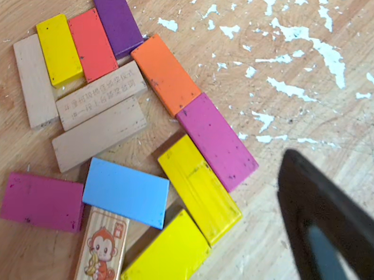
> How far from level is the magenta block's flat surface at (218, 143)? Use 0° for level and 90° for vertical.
1 deg
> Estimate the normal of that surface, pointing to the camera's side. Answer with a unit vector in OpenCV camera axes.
[0.05, -0.07, -1.00]
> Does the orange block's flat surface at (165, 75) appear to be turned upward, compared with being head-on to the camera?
Yes
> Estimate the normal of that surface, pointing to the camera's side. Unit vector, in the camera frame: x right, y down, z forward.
[0.04, -0.07, -1.00]
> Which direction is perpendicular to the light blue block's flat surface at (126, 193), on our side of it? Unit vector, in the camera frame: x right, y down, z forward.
[0.03, -0.10, -0.99]
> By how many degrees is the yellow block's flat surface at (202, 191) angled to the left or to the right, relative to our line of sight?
To the right by 6 deg
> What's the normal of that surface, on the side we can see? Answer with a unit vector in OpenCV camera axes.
[0.06, -0.11, -0.99]
